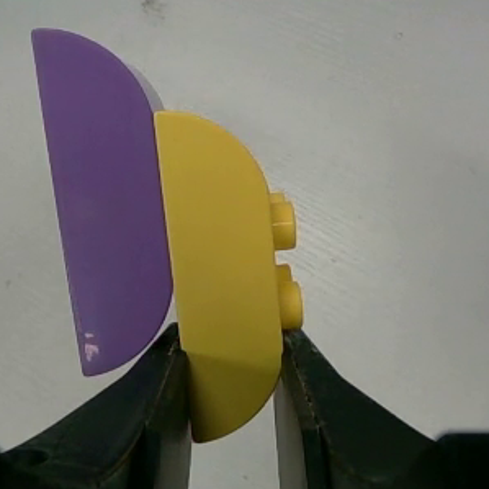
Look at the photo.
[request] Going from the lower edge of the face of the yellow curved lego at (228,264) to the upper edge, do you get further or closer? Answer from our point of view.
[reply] Closer.
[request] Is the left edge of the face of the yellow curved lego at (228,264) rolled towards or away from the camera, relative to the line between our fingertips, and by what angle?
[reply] 5° towards.
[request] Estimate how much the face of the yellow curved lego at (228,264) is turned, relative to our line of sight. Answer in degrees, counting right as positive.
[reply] 4
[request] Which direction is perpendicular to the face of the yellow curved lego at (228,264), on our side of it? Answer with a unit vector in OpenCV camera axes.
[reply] x=0.09, y=0.15, z=-0.98
